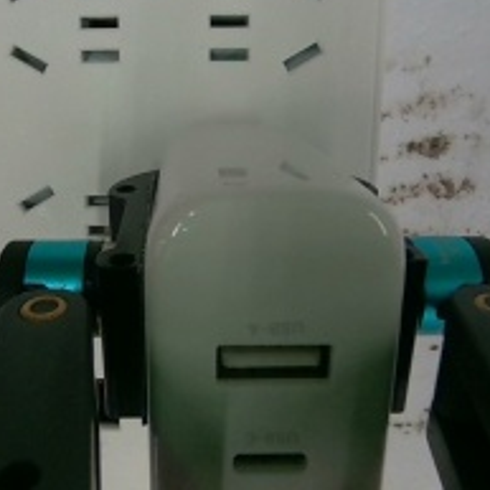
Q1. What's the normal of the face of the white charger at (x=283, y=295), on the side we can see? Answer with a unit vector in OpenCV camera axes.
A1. (0.11, 0.33, -0.94)

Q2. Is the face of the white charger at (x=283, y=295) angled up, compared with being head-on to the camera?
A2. no

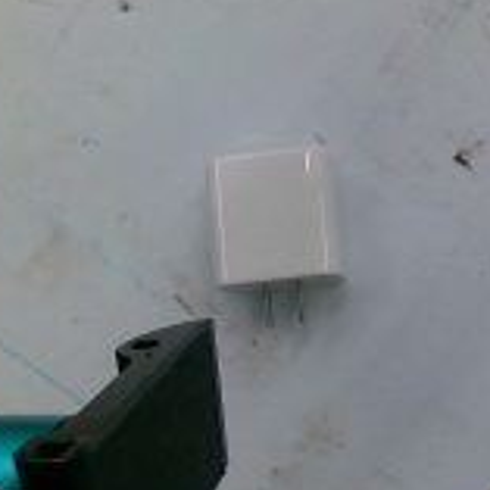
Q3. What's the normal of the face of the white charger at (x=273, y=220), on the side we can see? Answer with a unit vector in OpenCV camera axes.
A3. (-0.23, -0.21, -0.95)

